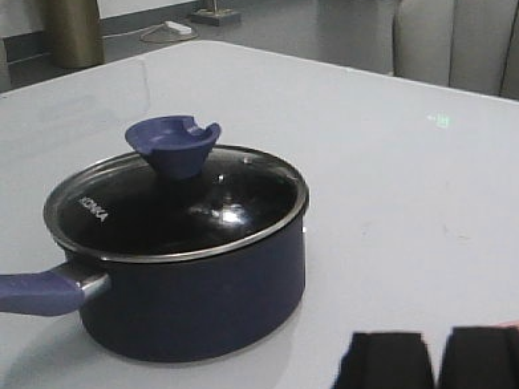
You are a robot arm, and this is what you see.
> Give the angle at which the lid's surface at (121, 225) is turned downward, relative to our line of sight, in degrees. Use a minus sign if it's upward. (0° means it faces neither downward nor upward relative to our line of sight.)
-57
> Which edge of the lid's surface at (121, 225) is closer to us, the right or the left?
Right
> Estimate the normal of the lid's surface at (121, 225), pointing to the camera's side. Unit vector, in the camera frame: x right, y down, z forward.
x=-0.12, y=-0.85, z=-0.52
